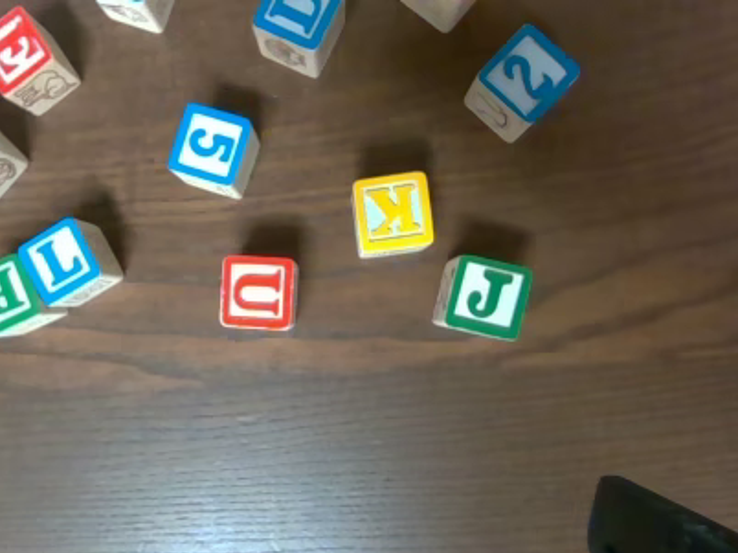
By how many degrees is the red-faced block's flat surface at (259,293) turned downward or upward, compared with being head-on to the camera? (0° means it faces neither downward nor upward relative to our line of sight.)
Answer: Up by 1°
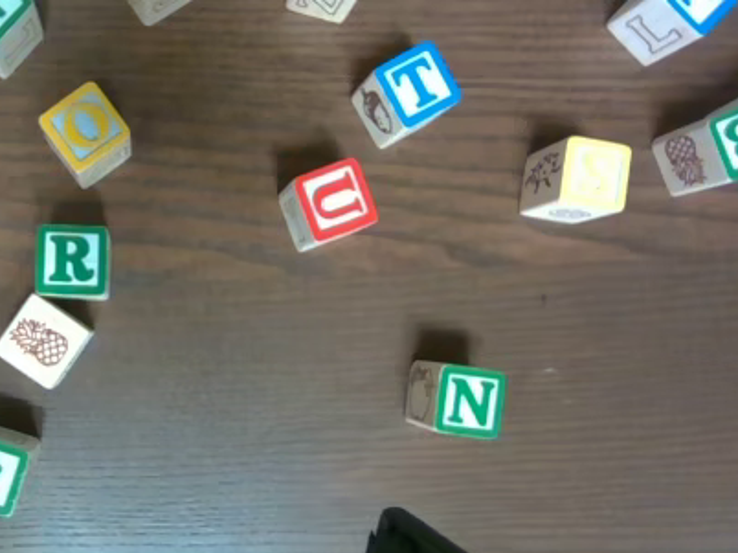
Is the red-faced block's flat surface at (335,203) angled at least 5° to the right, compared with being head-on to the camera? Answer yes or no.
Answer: Yes
